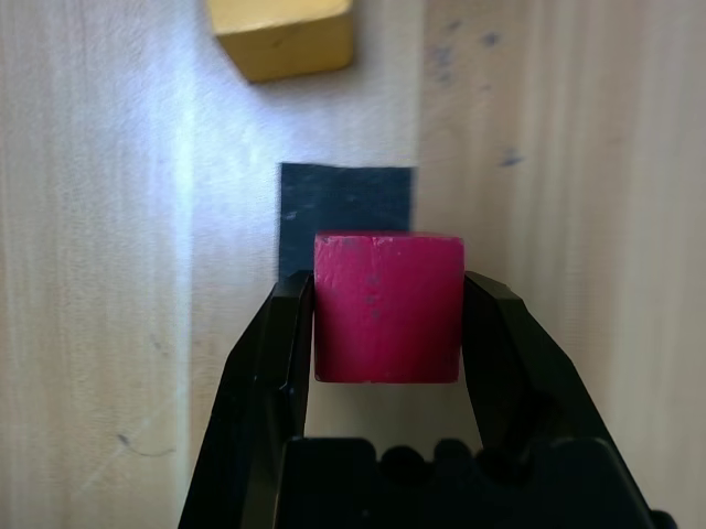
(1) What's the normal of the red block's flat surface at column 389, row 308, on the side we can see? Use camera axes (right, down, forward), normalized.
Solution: (0.05, 0.10, -0.99)
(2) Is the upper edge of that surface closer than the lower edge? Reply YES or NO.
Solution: YES
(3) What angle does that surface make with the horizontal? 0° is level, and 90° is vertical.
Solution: 3 degrees.
